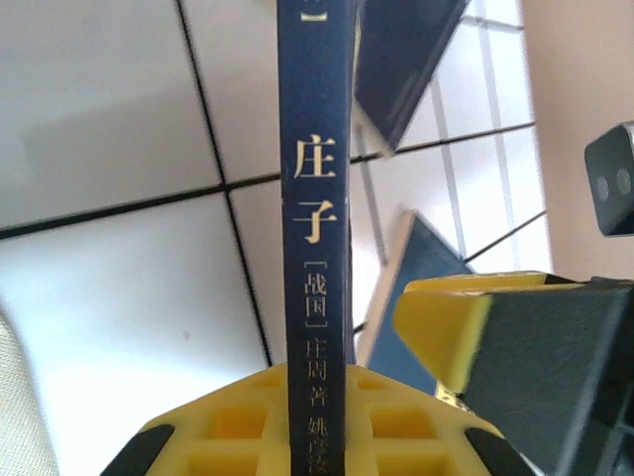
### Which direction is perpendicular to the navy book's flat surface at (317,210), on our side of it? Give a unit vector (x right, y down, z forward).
(-0.01, 0.16, -0.99)

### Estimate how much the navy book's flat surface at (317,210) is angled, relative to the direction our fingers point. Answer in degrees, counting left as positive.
1

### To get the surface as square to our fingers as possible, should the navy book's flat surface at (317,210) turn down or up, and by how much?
Turn it 17° down

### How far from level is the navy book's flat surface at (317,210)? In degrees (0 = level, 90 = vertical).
43°

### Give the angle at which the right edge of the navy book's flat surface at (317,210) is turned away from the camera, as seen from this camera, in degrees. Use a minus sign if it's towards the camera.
-1

